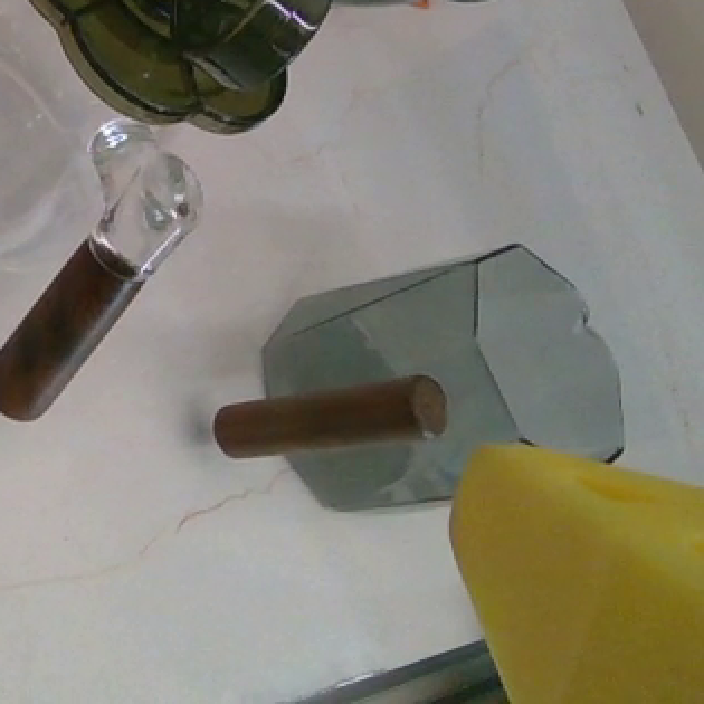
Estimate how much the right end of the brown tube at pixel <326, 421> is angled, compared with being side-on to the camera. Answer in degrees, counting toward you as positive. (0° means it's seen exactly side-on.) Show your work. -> Ends: right <447, 405>; left <213, 435>
Axis, left to right (right, down, forward): (0.81, -0.19, -0.56)
Result: 37
